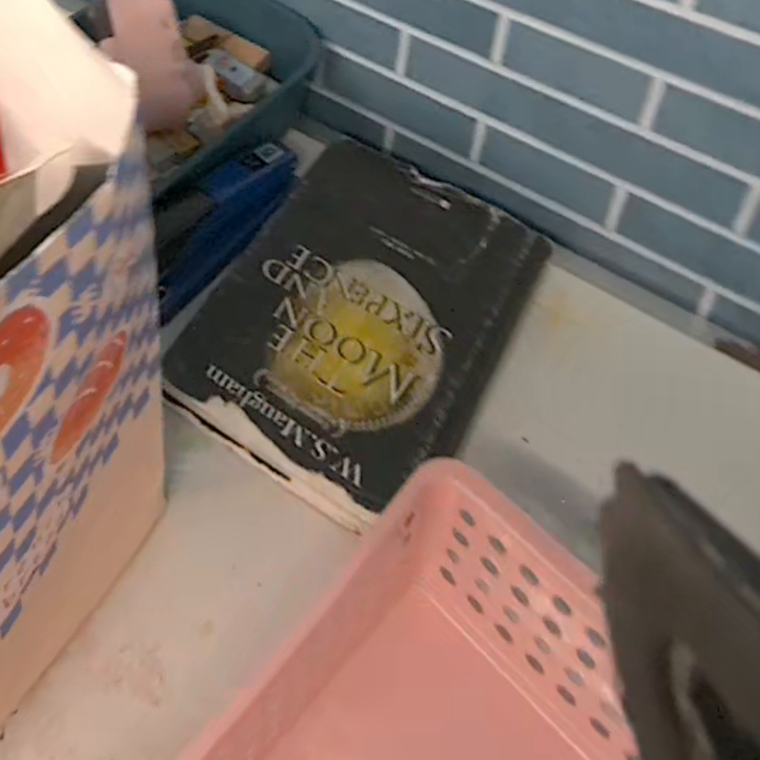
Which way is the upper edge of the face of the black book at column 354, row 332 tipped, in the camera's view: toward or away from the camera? away
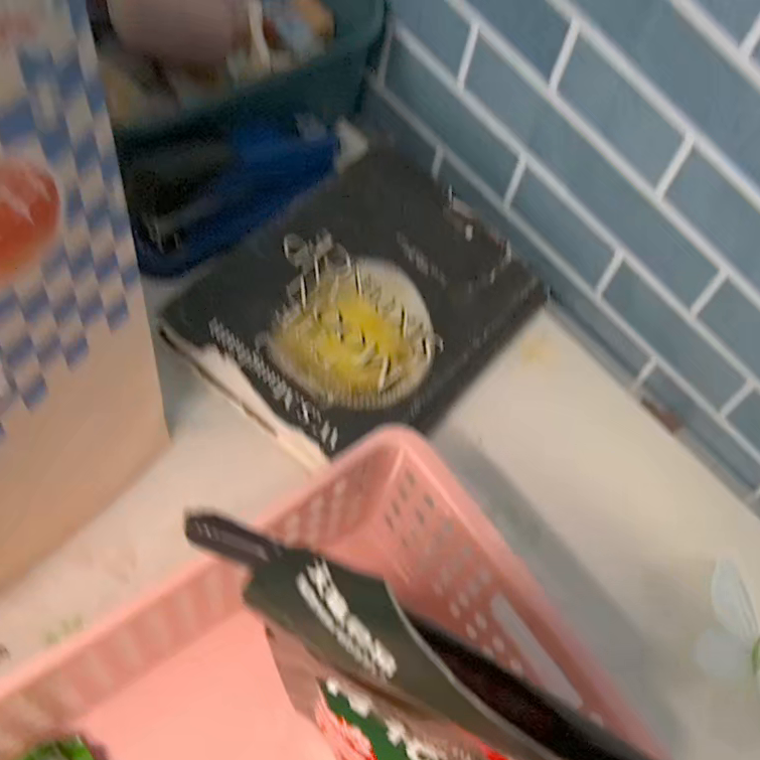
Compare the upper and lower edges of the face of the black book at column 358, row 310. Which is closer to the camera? lower
